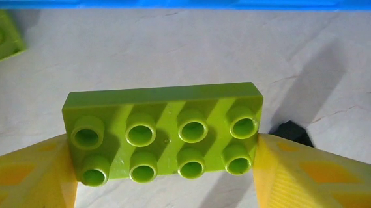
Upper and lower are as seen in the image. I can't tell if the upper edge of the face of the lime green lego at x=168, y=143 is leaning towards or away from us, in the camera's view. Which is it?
Towards
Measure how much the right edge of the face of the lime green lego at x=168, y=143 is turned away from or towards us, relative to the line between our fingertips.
5° away
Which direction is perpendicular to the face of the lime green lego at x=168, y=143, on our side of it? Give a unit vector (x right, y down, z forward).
[0.16, 0.49, -0.86]
